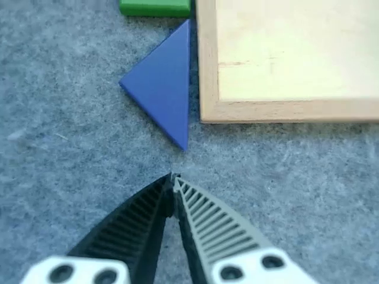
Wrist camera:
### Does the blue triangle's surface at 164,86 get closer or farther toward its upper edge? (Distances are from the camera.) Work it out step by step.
Normal (right, down, forward): [0.03, -0.08, -1.00]
Result: Farther

